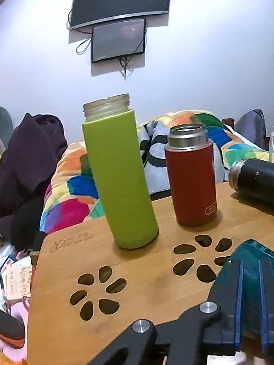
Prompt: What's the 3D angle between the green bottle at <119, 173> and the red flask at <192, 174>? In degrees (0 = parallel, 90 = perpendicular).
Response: 2°

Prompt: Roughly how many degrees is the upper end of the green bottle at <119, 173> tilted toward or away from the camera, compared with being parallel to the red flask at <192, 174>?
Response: 2° toward

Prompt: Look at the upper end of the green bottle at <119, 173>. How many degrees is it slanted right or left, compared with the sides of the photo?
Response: 11° left

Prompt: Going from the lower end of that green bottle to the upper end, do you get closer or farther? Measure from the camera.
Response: Closer

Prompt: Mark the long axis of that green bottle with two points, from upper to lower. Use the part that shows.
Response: <110, 96> and <139, 248>

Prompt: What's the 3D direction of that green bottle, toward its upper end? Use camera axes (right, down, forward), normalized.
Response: [-0.18, -0.90, -0.39]

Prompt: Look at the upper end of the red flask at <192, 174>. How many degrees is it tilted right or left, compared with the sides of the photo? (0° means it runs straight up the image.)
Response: 4° left

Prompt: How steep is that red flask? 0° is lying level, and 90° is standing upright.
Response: 87°

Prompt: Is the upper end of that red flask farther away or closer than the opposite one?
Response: Closer

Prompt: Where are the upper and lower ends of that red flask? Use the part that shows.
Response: <189, 123> and <197, 226>

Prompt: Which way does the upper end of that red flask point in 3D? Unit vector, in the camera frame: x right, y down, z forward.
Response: [-0.19, -0.91, -0.36]

